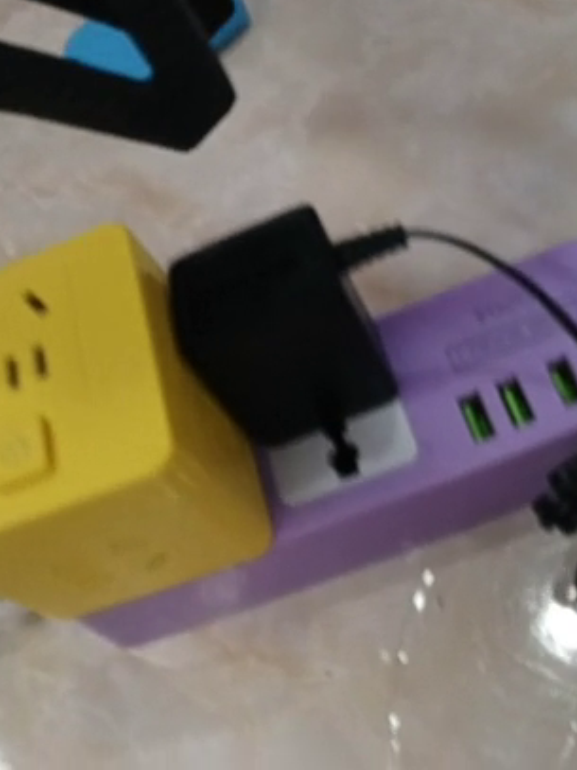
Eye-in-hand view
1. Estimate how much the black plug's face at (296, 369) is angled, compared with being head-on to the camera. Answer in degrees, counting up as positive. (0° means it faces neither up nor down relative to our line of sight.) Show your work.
Normal (right, down, forward): [0.24, 0.79, -0.56]
Result: -54
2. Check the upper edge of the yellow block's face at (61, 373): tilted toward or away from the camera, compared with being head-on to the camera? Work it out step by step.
Normal (right, down, forward): [-0.28, -0.42, -0.86]
Result: away
